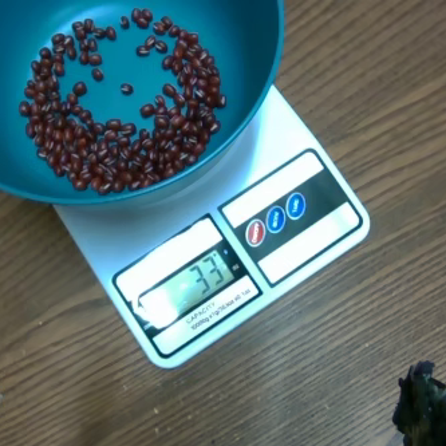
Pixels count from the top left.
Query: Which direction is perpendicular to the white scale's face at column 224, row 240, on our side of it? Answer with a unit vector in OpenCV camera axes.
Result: (0.07, -0.16, -0.98)
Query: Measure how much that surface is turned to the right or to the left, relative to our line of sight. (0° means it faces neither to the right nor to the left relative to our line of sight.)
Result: 4 degrees right
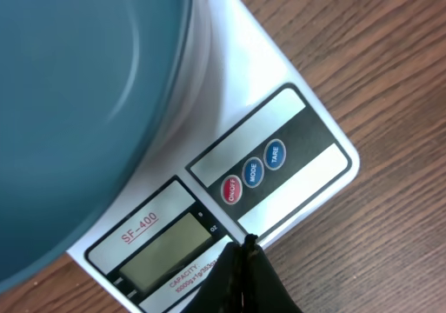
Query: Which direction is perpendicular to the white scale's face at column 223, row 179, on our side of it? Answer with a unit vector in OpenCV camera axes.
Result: (-0.04, 0.17, -0.98)
